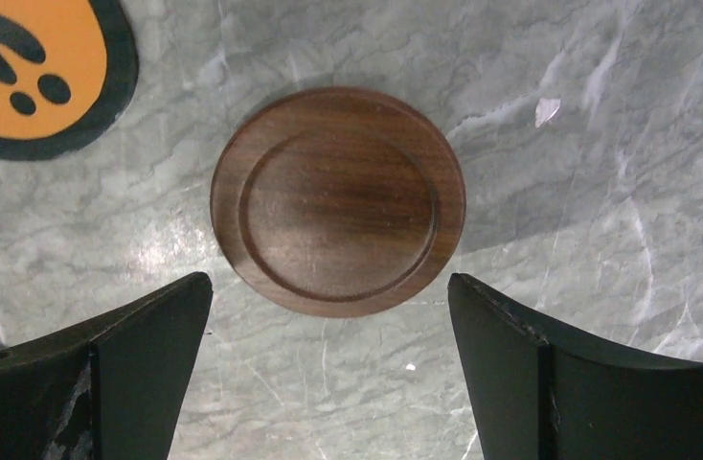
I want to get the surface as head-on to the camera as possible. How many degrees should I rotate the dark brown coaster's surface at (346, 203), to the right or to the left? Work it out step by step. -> Normal (right, down, forward): (0.02, 0.47, -0.88)
Result: 0 deg.
